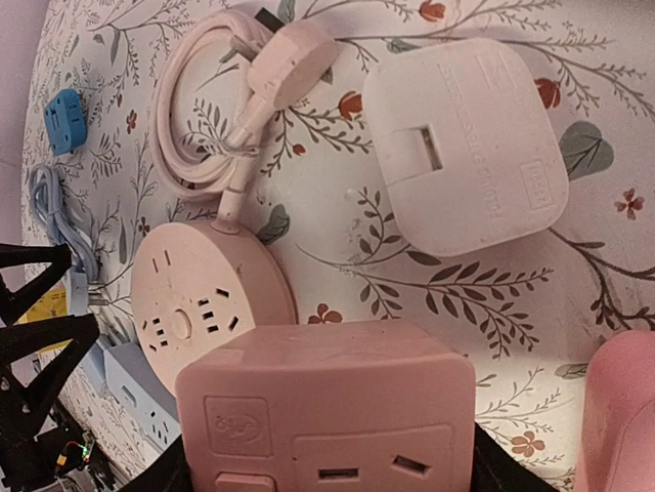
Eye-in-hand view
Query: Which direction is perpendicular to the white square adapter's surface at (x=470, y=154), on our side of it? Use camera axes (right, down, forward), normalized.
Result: x=-0.18, y=0.04, z=-0.98
